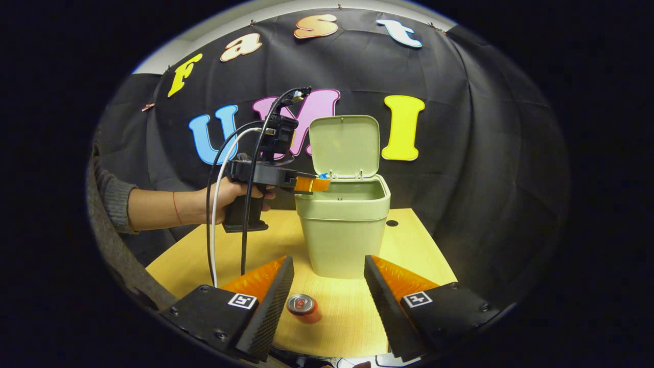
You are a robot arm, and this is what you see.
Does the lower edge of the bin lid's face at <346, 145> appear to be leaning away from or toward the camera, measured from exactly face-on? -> Away from the camera
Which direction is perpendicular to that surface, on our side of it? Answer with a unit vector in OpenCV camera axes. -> (-0.20, 0.40, -0.89)
